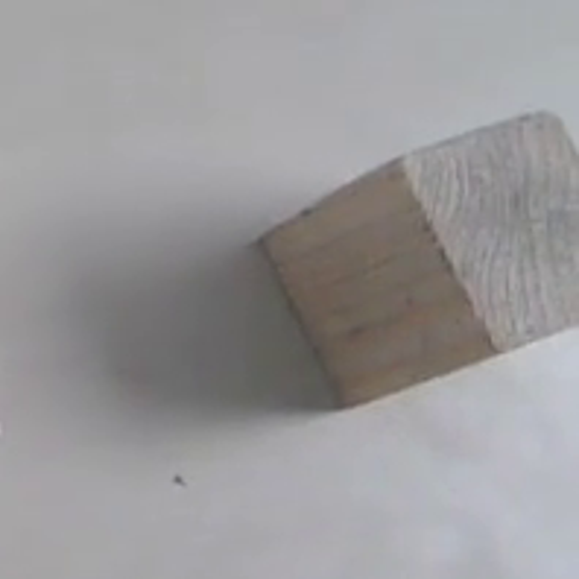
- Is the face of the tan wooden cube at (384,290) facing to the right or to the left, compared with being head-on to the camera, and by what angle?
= 45 deg left.
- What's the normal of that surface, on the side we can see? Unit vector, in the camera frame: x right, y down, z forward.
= [-0.72, 0.27, -0.64]
